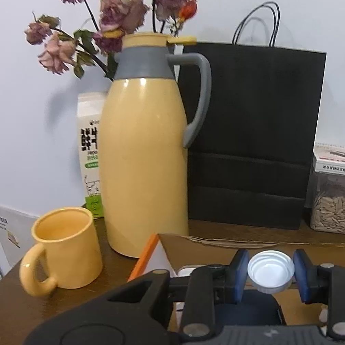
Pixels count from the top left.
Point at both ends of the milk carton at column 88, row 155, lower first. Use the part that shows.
column 96, row 218 and column 88, row 91
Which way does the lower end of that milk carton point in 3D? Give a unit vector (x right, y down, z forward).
[0.01, 0.96, 0.27]
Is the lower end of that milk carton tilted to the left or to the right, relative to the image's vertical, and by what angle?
3° to the right
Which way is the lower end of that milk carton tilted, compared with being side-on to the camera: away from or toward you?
away from me
